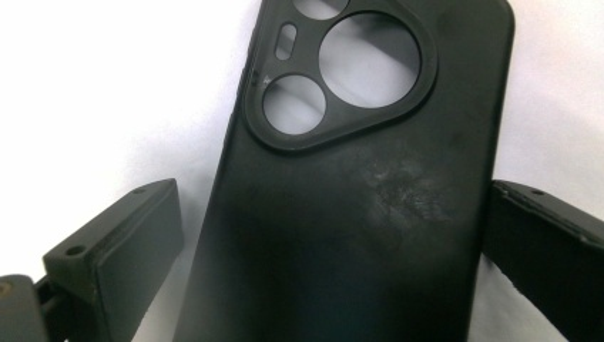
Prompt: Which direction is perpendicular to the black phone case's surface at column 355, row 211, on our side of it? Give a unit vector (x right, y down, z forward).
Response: x=0.01, y=-0.09, z=-1.00

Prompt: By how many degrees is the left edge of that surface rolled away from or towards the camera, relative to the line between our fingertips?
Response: 0°

